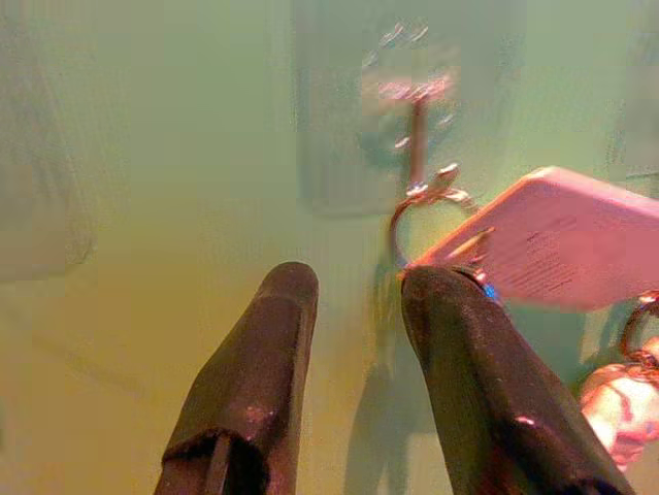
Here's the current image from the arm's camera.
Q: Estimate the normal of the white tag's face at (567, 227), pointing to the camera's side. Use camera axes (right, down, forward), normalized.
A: (-0.09, 0.75, -0.65)
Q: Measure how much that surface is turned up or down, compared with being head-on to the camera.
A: 48° down
